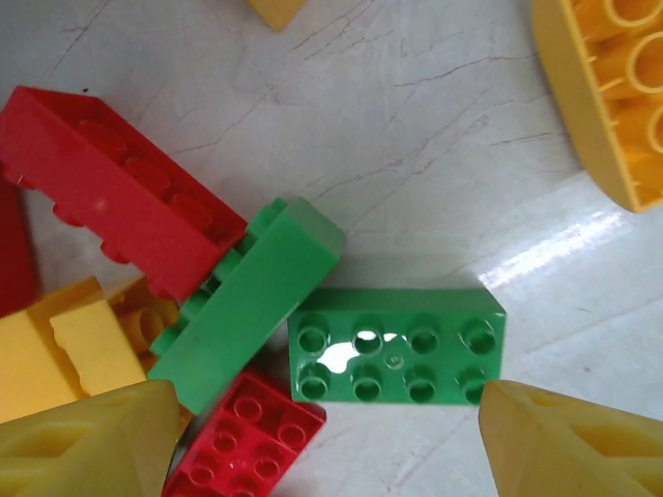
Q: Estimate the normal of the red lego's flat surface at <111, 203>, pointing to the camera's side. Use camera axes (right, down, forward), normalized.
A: (-0.03, 0.24, -0.97)
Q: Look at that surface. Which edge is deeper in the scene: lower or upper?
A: The lower edge.
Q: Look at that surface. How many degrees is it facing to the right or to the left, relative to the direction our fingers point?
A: To the left by 2 deg.
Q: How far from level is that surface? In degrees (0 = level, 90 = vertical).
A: 3 deg.
